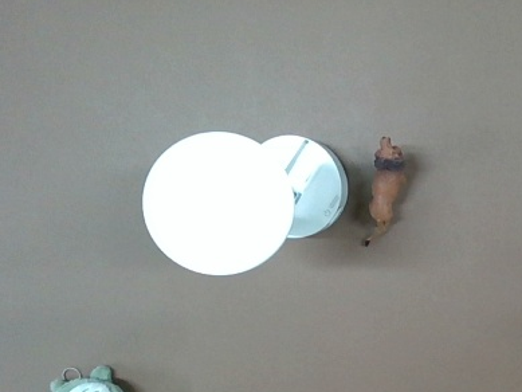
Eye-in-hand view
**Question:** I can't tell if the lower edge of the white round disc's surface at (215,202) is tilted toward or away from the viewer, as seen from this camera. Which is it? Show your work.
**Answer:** Normal (right, down, forward): x=-0.14, y=-0.16, z=-0.98
Result: Toward the viewer

